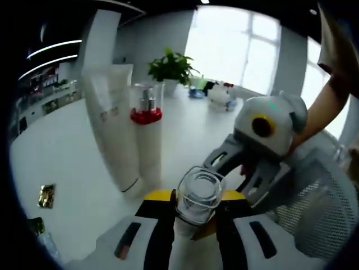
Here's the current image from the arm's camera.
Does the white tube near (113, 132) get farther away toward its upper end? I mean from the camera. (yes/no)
no

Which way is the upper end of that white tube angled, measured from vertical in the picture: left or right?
left

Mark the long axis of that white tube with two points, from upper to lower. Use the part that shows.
(110, 65) and (133, 197)

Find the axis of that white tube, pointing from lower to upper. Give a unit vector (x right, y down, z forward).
(0.08, -0.89, -0.45)

